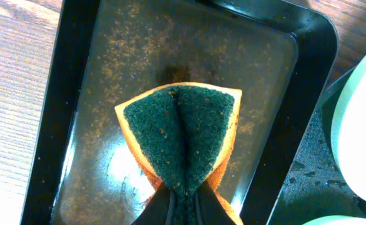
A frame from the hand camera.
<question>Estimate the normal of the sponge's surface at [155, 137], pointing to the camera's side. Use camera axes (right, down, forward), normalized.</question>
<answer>(-0.03, -0.40, -0.91)</answer>
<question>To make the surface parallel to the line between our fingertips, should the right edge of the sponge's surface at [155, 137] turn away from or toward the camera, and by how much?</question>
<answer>turn it 2 degrees away from the camera</answer>
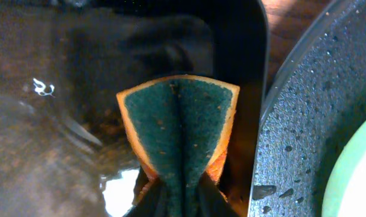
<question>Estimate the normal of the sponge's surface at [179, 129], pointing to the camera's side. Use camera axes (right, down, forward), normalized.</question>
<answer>(-0.02, -0.08, -1.00)</answer>
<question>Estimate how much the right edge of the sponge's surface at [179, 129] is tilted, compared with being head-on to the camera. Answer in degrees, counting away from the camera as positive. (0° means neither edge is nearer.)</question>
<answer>-2</answer>
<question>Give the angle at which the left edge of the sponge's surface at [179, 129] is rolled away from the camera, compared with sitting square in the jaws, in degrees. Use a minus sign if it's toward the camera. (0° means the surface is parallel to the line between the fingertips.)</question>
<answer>1</answer>
